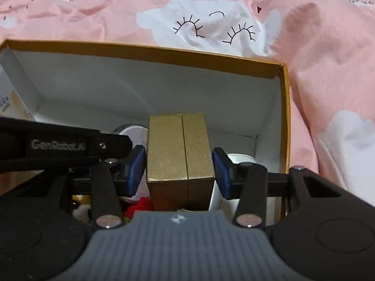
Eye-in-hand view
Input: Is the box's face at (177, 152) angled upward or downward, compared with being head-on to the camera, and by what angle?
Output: 34 degrees up
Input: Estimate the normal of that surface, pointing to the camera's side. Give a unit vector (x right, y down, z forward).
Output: [0.02, -0.60, -0.80]
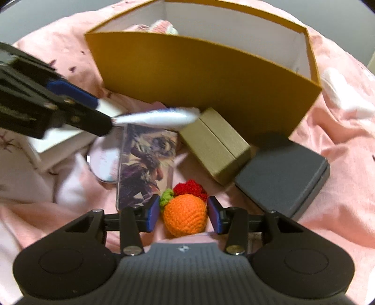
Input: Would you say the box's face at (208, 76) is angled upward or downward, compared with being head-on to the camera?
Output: down
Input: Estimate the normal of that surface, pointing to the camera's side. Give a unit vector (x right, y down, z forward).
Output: [-0.46, 0.77, -0.44]
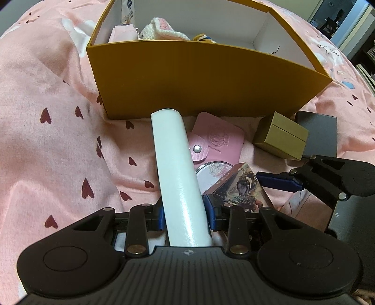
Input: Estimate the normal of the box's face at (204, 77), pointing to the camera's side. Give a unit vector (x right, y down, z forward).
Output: [0.14, 0.92, -0.35]
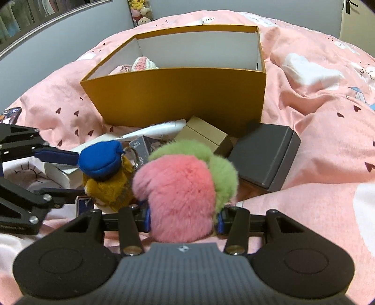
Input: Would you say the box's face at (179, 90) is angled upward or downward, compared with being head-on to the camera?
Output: down
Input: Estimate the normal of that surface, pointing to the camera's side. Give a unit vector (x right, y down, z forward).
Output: [-0.29, 0.80, -0.52]
